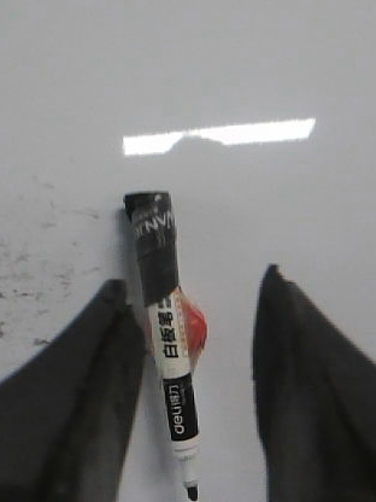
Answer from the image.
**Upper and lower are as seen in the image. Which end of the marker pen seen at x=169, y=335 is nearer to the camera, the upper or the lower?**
Upper

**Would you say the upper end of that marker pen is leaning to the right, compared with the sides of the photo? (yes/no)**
No

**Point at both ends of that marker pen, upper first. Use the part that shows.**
x=146, y=191 and x=195, y=500

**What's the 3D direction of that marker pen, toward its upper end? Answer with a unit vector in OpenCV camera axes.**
(-0.16, -0.98, -0.14)

